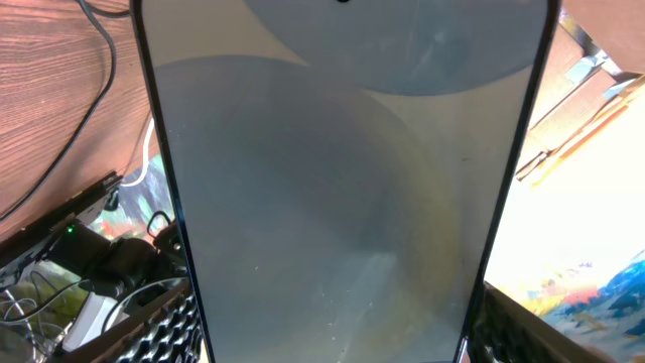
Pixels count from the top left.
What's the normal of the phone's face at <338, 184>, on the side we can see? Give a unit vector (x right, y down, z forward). x=-0.03, y=0.39, z=-0.92
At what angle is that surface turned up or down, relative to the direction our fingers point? 3° up
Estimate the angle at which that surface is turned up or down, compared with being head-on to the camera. 23° down
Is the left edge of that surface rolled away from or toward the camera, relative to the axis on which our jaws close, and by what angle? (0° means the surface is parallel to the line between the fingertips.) 1° away from the camera
